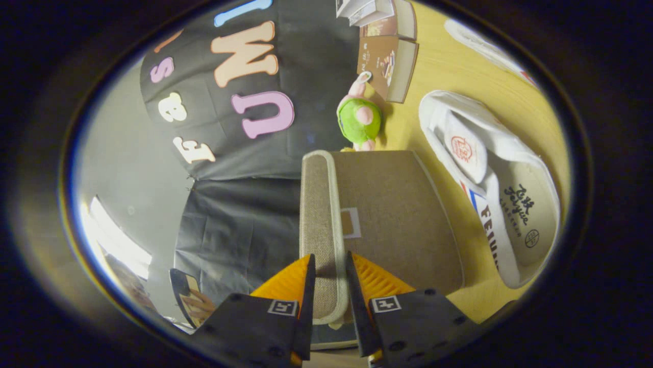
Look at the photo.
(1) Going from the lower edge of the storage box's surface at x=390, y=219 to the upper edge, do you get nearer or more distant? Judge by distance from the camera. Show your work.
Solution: Normal (right, down, forward): [0.06, -0.59, -0.80]
Result: more distant
